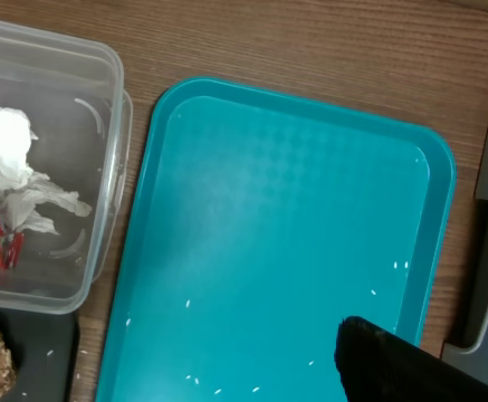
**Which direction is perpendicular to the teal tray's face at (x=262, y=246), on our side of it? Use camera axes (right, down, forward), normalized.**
x=0.28, y=0.03, z=-0.96

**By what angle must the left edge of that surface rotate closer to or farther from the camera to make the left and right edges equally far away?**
Turn it 19° farther from the camera

